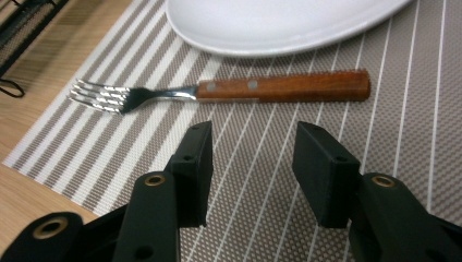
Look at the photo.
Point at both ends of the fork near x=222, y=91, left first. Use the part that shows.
x=69, y=102 and x=371, y=82

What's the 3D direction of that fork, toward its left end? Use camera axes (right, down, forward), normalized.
(-0.93, 0.00, 0.37)

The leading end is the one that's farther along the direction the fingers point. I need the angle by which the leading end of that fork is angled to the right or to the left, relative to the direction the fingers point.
left by 69°

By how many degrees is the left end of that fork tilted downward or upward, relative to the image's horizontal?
down by 4°

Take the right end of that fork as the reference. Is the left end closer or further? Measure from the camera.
further

